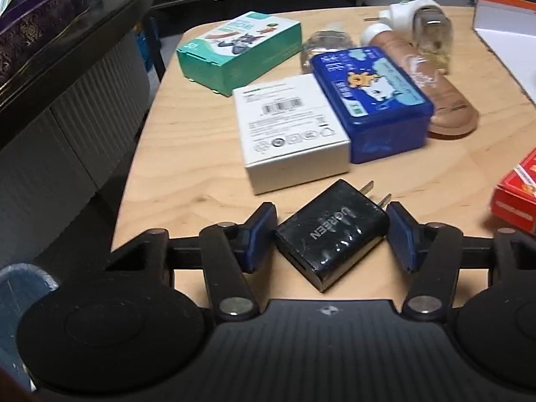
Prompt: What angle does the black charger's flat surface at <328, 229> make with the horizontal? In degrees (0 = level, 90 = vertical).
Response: 6°

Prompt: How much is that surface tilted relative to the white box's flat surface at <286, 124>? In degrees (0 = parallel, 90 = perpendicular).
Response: 6°

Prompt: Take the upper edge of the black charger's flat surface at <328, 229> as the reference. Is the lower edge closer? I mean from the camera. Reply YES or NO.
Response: YES

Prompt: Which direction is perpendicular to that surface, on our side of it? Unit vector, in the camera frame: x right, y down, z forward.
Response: (-0.12, -0.51, -0.85)

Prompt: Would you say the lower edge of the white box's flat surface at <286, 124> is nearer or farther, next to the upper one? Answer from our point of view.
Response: nearer

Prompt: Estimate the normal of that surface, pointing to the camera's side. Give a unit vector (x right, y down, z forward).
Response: (-0.17, -0.58, -0.79)

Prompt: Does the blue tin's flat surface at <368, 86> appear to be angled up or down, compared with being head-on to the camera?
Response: up

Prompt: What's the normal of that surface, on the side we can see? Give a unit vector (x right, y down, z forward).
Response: (-0.17, -0.58, -0.80)

